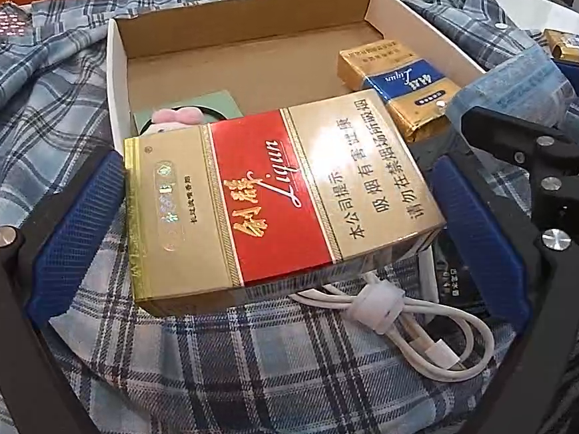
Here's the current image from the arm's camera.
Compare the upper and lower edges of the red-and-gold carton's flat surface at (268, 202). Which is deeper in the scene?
upper
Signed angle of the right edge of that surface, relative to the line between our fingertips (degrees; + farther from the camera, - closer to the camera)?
-2
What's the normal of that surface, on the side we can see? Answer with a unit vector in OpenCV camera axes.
[0.01, -0.42, -0.91]
